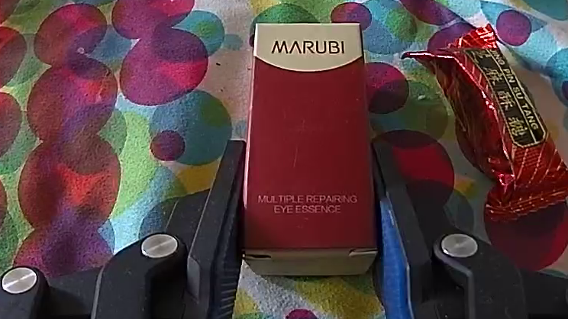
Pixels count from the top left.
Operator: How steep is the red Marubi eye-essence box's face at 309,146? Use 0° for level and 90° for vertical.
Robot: 2 degrees
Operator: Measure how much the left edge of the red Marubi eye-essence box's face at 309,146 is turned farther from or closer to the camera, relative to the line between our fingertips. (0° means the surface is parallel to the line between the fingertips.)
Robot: 1 degree farther from the camera
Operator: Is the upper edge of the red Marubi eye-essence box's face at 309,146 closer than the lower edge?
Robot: no
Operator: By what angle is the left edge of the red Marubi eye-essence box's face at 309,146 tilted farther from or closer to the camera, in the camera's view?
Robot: 0 degrees
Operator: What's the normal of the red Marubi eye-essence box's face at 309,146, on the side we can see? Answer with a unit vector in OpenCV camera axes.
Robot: [-0.05, -0.38, -0.92]
